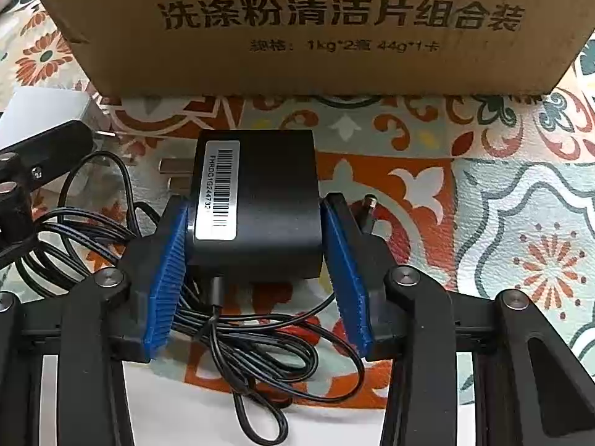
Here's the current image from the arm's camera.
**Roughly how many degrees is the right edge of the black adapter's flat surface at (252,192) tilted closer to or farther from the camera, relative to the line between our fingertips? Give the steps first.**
Normal (right, down, forward): (0.04, -0.43, -0.90)
Line between the fingertips: (0.99, -0.02, 0.11)
Result: closer by 3°

